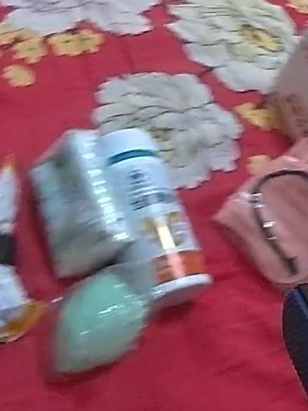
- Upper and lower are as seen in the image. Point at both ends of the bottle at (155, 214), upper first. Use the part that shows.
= (121, 127) and (188, 300)
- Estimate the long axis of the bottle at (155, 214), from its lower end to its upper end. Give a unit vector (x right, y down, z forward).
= x=-0.34, y=-0.87, z=0.36
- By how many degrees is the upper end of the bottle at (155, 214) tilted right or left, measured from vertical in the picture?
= 21 deg left
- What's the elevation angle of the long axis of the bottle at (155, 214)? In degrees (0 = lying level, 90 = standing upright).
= 3 deg
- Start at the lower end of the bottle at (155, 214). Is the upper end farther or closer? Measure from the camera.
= farther
